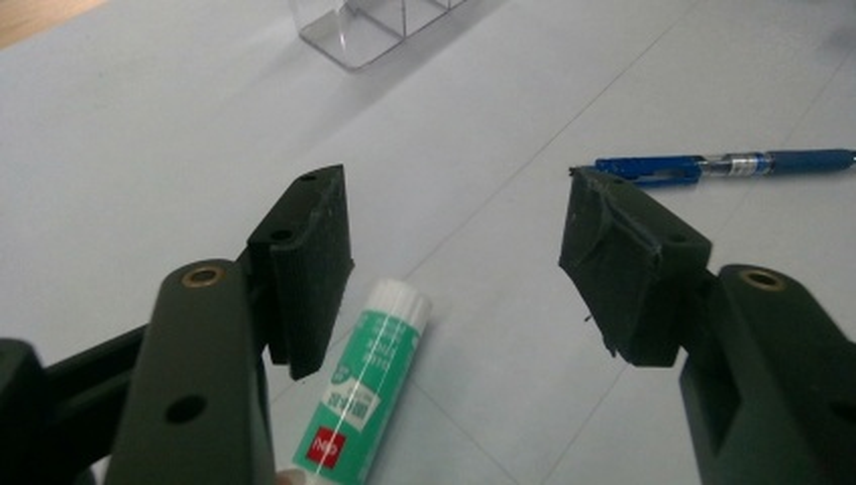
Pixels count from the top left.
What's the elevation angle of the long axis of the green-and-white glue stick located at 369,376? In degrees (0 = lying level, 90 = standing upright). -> 0°
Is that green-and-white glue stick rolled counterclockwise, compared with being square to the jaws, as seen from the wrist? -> No
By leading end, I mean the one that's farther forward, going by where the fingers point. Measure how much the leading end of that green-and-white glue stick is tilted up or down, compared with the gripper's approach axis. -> 43° up
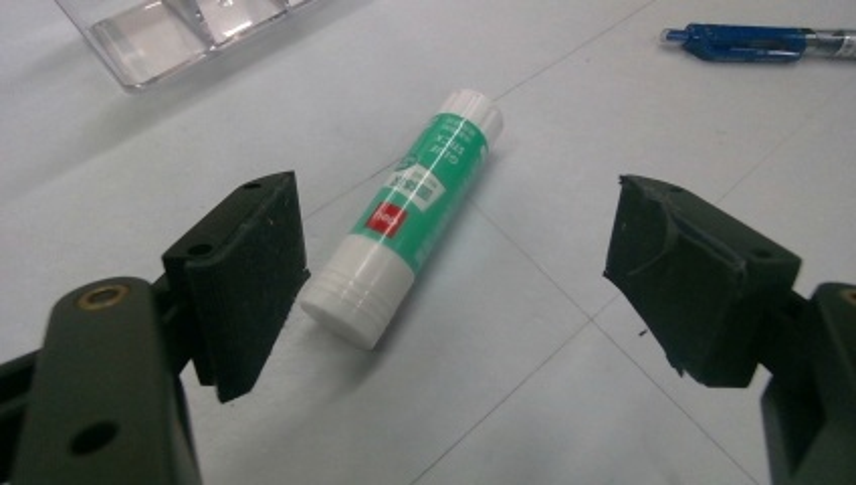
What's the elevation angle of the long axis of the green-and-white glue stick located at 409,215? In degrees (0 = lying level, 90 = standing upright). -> 1°
